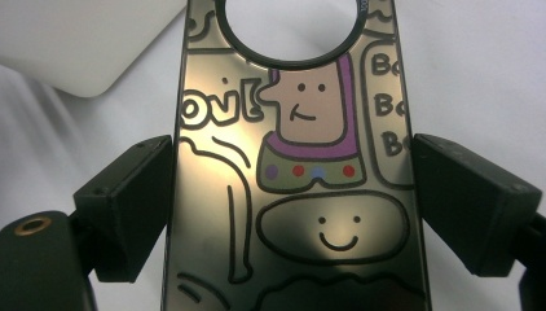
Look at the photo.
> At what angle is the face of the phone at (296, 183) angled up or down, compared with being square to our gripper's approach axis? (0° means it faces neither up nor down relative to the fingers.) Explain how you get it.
Normal (right, down, forward): x=-0.02, y=-0.24, z=-0.97
Fingers: x=-0.01, y=-0.31, z=0.95
Result: up by 32 degrees
